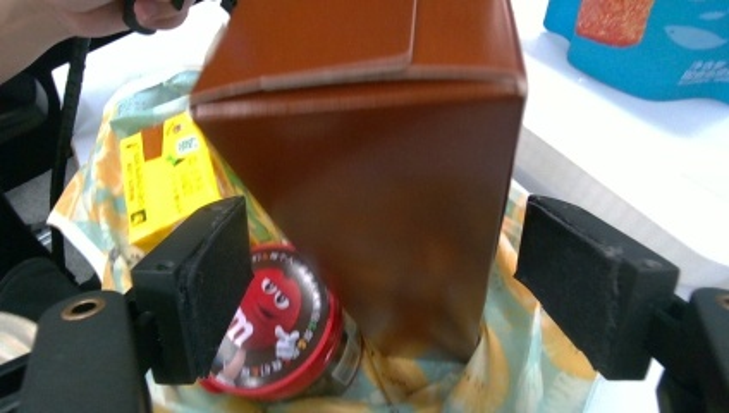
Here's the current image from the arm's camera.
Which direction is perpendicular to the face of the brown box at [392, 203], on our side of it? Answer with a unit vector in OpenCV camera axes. x=-0.11, y=0.82, z=-0.56
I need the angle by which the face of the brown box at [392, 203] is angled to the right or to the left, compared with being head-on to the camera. left by 7 degrees
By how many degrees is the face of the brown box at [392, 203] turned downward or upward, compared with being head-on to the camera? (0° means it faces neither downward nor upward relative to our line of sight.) down by 55 degrees
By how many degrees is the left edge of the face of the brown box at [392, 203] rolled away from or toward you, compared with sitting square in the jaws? away by 6 degrees
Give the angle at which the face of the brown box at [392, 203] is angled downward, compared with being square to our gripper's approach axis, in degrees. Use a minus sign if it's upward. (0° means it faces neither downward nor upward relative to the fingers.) 38
